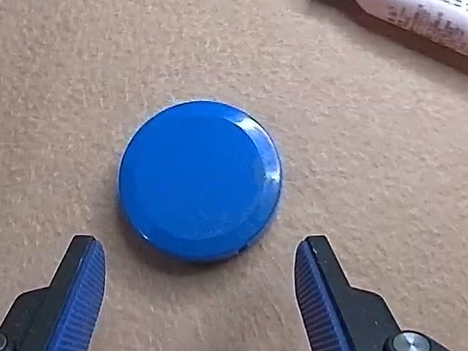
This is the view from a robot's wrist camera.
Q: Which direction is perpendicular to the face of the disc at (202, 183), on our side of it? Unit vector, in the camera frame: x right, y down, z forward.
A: (0.00, -0.21, -0.98)
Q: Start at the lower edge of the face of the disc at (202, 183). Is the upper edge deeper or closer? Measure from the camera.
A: deeper
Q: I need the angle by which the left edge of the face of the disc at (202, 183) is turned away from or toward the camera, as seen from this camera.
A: away from the camera by 3 degrees
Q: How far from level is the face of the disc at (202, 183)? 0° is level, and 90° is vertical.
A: 4 degrees
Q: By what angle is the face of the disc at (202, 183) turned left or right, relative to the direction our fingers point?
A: left by 5 degrees
